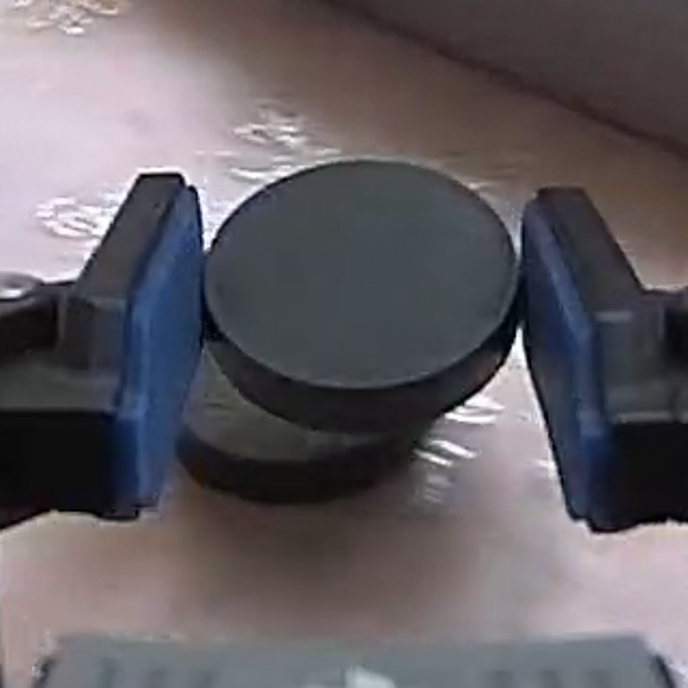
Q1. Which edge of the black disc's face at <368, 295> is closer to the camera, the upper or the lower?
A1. lower

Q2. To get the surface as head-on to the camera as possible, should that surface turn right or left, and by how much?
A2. turn it 2 degrees left

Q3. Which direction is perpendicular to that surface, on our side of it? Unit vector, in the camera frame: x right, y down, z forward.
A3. (0.01, -0.60, -0.80)

